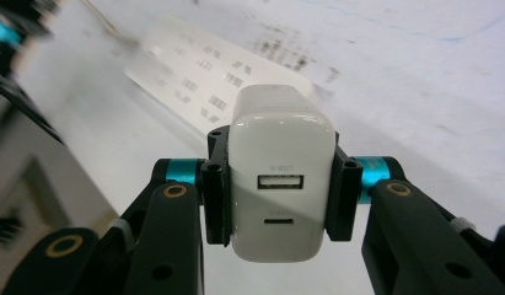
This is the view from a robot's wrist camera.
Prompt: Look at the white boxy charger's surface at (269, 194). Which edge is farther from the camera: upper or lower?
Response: Lower.

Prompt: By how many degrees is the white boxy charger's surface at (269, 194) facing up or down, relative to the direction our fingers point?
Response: Down by 1 degree.

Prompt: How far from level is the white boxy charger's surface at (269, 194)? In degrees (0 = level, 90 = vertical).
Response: 42 degrees.

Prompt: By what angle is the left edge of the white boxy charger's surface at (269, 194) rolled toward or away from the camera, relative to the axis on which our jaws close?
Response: Away by 1 degree.

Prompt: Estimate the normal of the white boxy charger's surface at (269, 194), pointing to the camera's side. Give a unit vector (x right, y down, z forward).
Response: (0.02, 0.32, -0.95)

